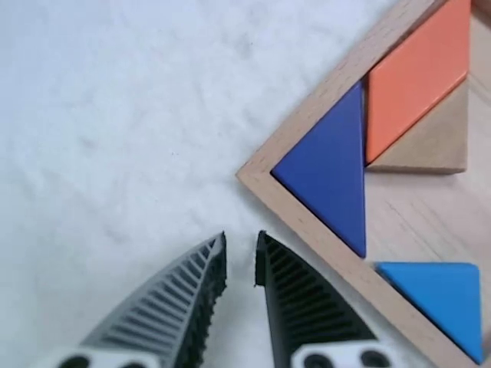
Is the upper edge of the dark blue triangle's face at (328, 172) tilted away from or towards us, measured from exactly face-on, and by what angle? 4 degrees away
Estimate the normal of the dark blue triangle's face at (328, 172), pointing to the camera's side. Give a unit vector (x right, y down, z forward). x=-0.13, y=-0.04, z=-0.99
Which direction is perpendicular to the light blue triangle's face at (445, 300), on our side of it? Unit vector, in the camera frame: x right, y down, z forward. x=-0.11, y=-0.07, z=-0.99
